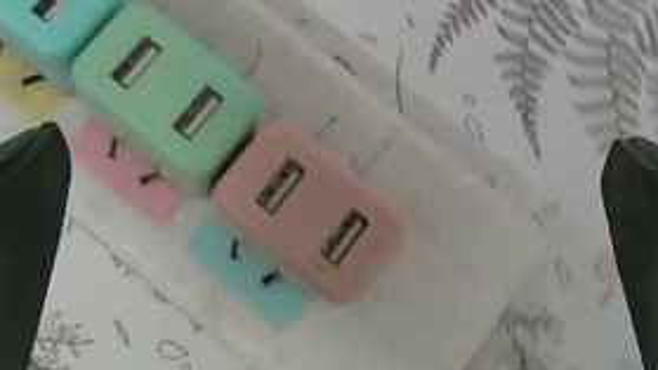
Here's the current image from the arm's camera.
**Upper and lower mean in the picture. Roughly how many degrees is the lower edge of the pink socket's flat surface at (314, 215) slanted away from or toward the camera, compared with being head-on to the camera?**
Toward the camera by 2°

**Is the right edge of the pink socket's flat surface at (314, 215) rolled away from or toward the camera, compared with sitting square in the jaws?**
Away from the camera

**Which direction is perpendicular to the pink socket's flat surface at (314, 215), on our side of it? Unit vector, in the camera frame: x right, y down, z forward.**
x=0.13, y=-0.07, z=-0.99

